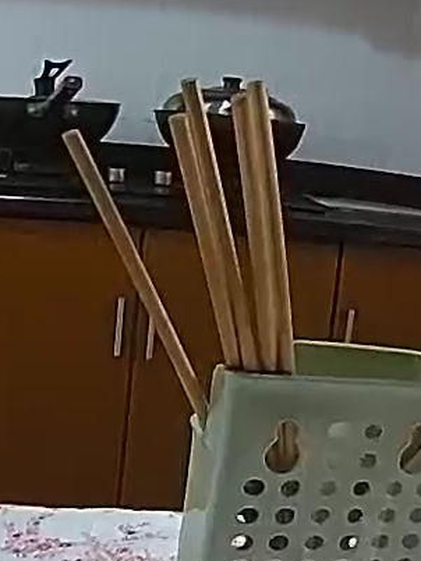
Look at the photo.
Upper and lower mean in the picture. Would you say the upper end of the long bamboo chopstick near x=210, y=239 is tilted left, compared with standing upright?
Yep
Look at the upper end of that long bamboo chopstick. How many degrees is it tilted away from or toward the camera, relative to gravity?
27 deg toward
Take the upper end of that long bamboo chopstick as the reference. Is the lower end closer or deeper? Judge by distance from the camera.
Deeper
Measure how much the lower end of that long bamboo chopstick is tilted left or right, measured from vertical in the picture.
12 deg right
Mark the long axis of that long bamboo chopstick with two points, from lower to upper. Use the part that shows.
x=236, y=368 and x=181, y=112
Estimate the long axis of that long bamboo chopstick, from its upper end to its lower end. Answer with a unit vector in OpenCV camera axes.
(0.17, 0.81, 0.55)
